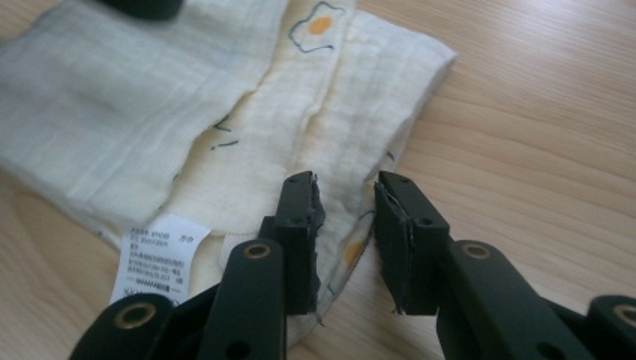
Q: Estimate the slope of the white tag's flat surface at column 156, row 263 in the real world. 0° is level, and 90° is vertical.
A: 14°
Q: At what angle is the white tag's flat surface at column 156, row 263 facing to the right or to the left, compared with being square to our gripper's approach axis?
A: 10° left
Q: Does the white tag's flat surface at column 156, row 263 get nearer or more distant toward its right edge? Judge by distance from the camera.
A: nearer
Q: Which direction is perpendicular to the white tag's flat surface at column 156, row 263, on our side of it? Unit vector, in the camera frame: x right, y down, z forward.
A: [-0.13, -0.24, -0.96]
